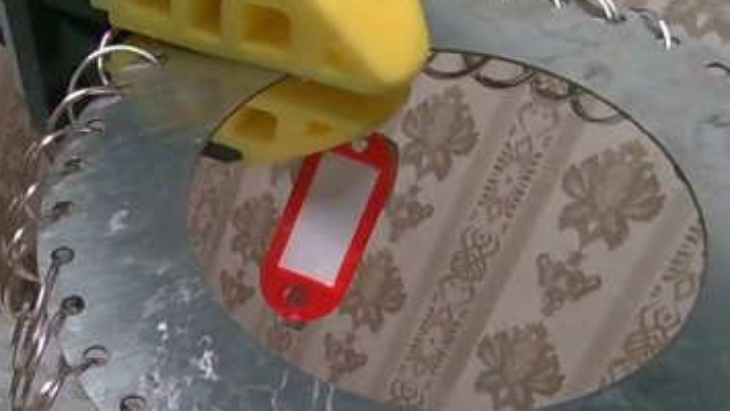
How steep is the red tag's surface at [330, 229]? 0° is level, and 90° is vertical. 77 degrees
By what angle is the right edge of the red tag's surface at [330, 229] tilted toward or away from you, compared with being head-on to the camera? toward by 5 degrees
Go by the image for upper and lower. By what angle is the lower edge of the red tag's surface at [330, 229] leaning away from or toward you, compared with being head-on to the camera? toward by 5 degrees
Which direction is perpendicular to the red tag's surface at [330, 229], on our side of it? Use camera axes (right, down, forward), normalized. x=-0.04, y=-0.12, z=-0.99
